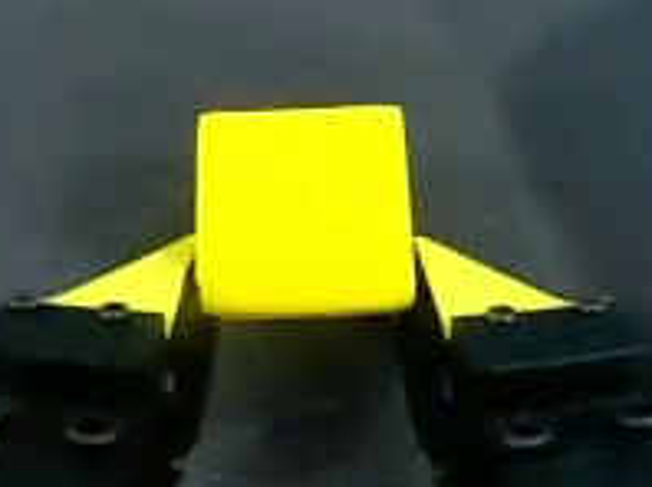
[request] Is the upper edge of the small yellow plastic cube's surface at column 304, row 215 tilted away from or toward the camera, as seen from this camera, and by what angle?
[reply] away from the camera by 4 degrees
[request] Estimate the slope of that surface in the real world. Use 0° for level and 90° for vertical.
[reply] 10 degrees
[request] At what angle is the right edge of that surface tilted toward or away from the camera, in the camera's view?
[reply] toward the camera by 5 degrees
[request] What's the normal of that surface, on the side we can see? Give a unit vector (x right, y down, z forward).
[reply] [-0.05, -0.03, -1.00]
